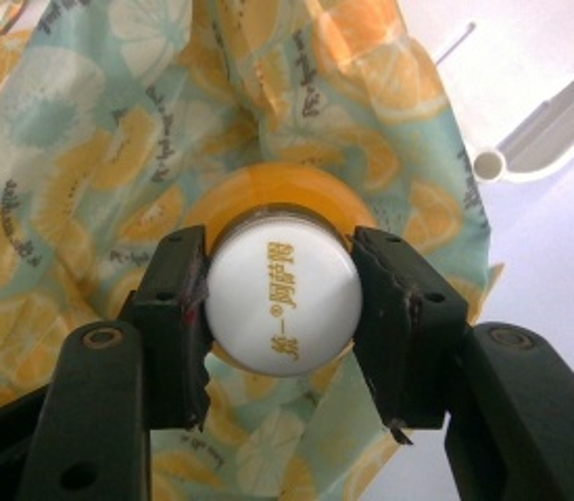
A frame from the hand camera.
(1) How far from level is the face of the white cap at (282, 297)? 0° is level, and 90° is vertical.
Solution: 5°.
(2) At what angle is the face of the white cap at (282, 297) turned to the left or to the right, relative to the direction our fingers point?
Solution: Left by 4°.
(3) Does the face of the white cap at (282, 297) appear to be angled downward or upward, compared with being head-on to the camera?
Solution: Down.
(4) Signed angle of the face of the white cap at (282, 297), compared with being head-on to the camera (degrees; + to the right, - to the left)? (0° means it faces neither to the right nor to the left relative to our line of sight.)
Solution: 2
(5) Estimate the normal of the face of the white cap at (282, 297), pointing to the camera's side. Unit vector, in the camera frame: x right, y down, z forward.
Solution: x=0.04, y=0.18, z=-0.98
